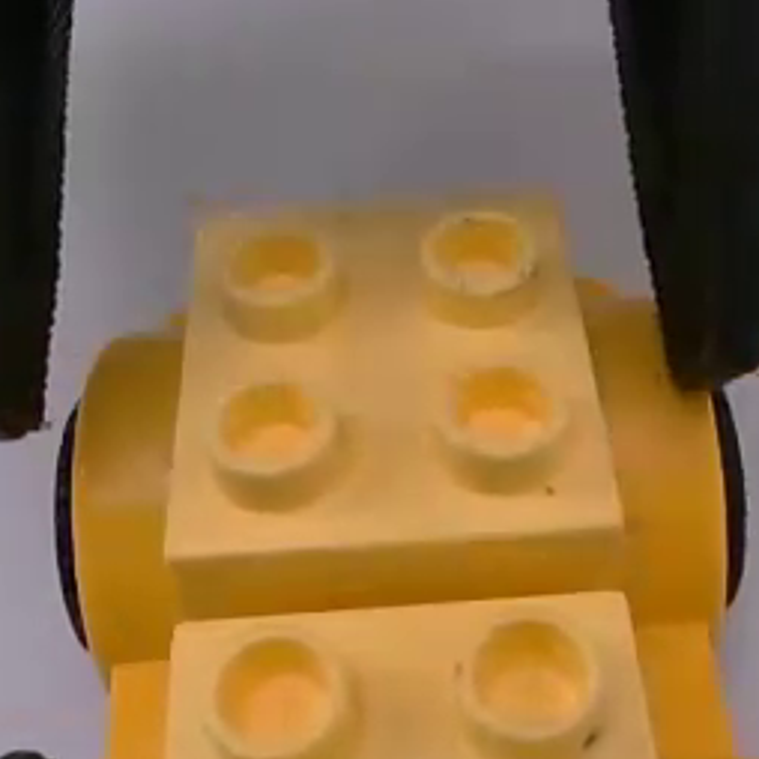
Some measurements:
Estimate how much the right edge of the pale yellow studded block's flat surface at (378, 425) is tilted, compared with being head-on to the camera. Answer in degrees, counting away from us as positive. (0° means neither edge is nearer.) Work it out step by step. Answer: Normal (right, down, forward): x=-0.04, y=-0.59, z=-0.81
Result: -3
